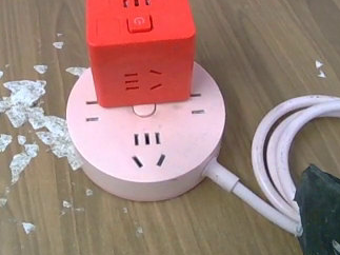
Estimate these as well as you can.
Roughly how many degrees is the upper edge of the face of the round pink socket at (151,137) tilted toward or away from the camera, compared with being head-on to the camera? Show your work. Normal (right, down, forward): (0.03, -0.50, -0.87)
Result: 28 degrees away
